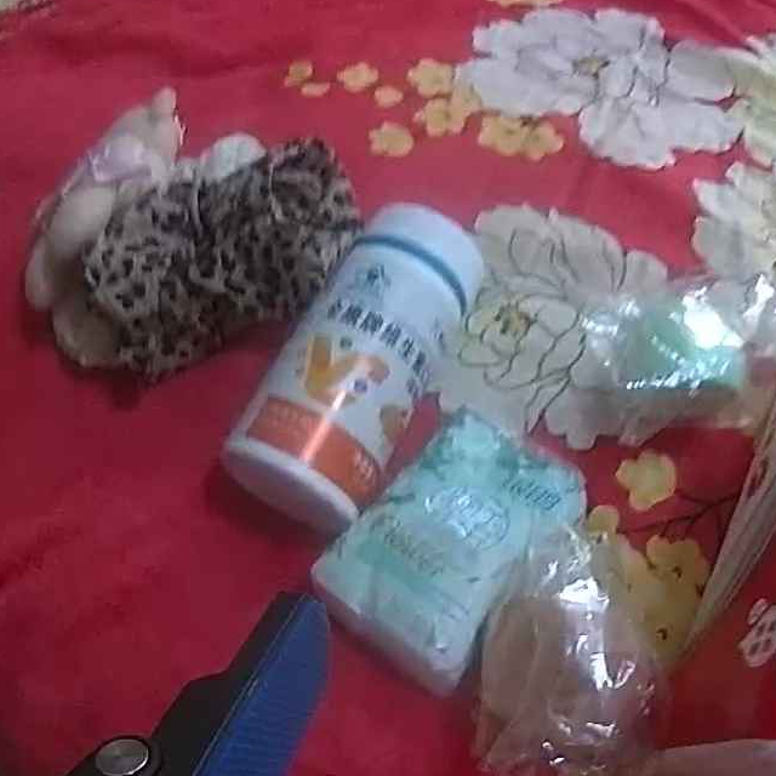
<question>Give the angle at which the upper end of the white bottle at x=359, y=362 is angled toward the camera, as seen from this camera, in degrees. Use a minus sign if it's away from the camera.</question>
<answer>-27</answer>
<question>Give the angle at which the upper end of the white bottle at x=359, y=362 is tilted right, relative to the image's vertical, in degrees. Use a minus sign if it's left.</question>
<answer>30</answer>
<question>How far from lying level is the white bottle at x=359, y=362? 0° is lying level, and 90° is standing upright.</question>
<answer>3°</answer>
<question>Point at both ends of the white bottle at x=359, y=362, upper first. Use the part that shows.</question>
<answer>x=446, y=217 and x=278, y=510</answer>
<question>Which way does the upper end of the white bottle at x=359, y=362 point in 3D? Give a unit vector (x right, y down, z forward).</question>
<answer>[0.44, -0.80, 0.42]</answer>
